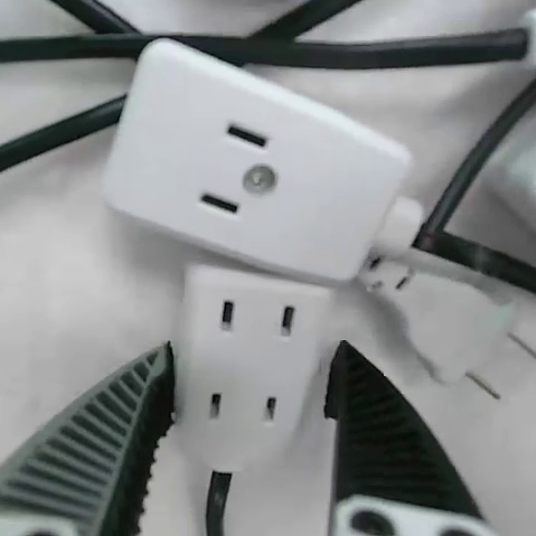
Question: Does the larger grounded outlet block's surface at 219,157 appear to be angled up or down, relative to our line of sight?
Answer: Down

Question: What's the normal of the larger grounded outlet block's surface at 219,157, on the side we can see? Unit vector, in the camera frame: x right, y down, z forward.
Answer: x=0.15, y=0.38, z=-0.91

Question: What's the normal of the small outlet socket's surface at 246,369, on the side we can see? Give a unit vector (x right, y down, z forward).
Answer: x=0.11, y=0.37, z=-0.92

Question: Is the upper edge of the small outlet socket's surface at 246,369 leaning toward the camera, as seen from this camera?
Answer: Yes

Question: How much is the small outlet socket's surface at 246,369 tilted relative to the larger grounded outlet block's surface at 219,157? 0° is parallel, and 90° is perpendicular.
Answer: 3°

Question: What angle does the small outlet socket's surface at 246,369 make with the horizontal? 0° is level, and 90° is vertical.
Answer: 1°

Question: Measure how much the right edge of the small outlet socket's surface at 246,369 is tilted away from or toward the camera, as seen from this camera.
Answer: Away from the camera by 4°

